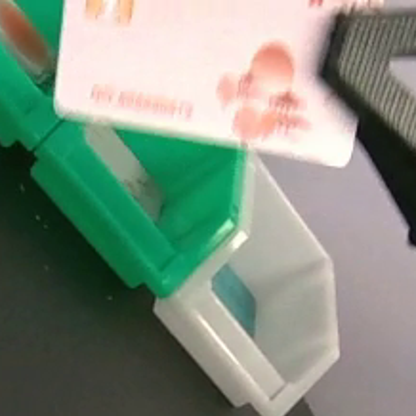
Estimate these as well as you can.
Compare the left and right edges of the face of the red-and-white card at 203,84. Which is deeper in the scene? the right edge
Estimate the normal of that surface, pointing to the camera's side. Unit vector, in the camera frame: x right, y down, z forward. [0.43, 0.03, -0.90]
